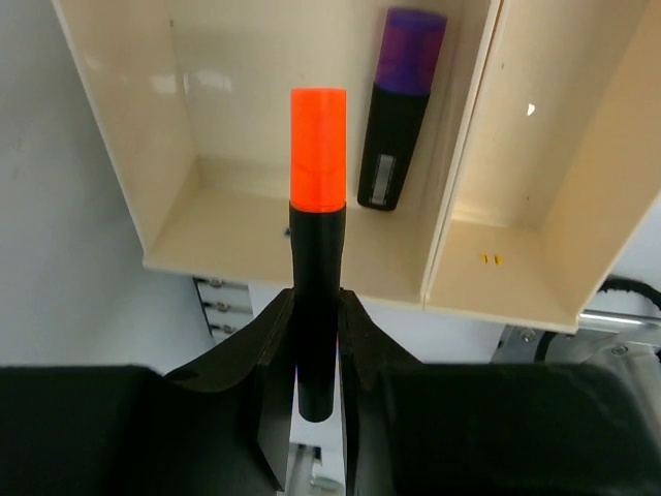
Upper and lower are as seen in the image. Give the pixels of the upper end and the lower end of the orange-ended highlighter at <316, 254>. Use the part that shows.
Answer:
<318, 88> and <314, 421>
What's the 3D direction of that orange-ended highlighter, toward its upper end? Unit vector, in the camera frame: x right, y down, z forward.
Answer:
[0.03, -0.88, -0.48]
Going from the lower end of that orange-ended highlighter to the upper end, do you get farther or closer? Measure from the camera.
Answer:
closer
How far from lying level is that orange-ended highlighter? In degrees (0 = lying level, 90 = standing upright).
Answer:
11°
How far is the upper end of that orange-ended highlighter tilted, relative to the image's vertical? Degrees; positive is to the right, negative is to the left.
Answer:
1
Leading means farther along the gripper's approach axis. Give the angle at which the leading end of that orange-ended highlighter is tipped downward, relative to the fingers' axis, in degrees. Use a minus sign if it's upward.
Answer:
-69
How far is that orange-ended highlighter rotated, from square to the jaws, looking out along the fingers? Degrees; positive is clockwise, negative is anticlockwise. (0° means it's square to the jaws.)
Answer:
2
